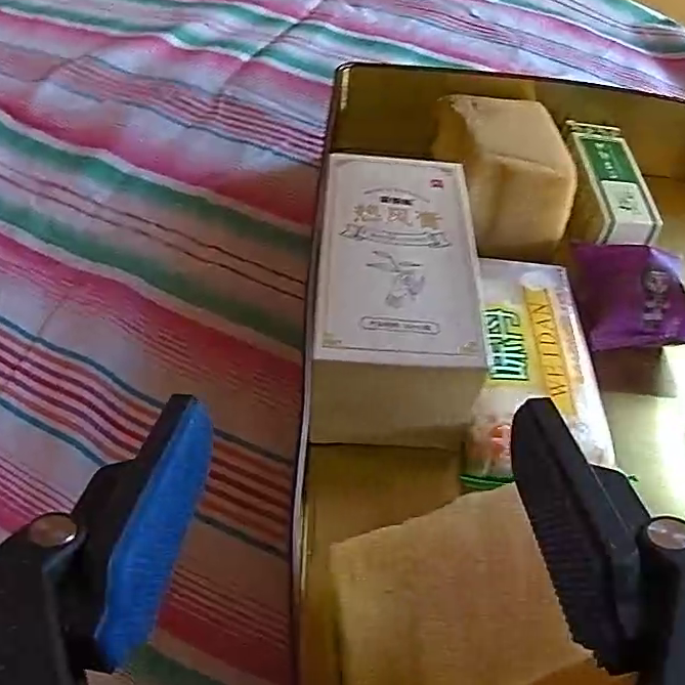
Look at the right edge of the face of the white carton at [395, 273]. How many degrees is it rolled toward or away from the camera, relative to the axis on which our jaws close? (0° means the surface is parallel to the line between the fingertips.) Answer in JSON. {"direction": "away", "degrees": 5}
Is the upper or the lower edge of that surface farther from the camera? The upper edge
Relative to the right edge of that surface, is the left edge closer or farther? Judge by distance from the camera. Closer
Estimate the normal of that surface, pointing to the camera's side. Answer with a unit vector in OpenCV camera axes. [0.08, -0.59, -0.80]
